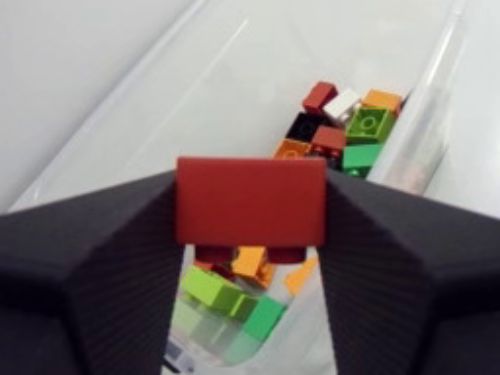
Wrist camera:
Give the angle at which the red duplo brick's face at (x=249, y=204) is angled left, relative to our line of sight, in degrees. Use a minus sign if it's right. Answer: -1
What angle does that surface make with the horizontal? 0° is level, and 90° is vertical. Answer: 40°
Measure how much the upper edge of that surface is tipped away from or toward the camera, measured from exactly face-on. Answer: 6° toward
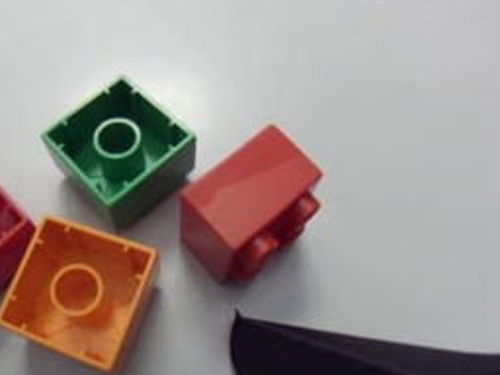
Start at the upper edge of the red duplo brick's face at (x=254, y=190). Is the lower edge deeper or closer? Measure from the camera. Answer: closer
